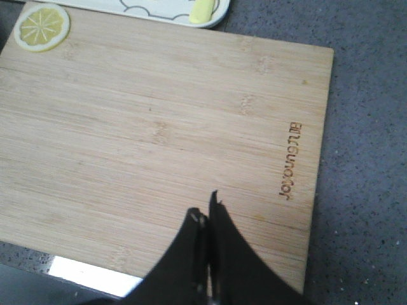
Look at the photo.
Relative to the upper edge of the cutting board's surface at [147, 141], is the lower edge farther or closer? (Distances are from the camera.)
Closer.
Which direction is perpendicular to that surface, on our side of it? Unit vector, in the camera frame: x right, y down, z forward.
(-0.05, -0.31, -0.95)
